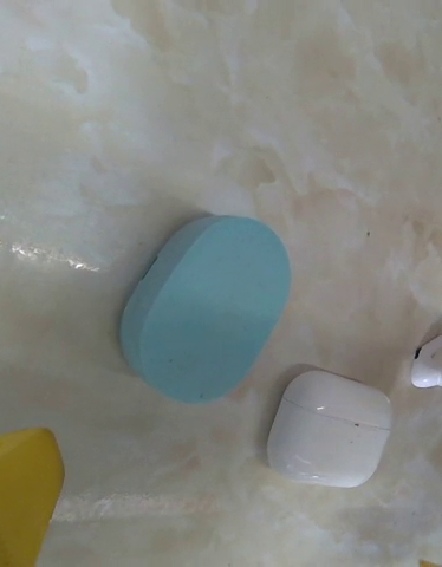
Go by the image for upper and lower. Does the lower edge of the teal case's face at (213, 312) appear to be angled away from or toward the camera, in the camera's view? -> Away.
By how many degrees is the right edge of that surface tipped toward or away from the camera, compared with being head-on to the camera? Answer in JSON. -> {"direction": "away", "degrees": 30}
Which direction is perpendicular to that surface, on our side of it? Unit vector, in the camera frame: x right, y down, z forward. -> x=0.50, y=0.13, z=-0.86
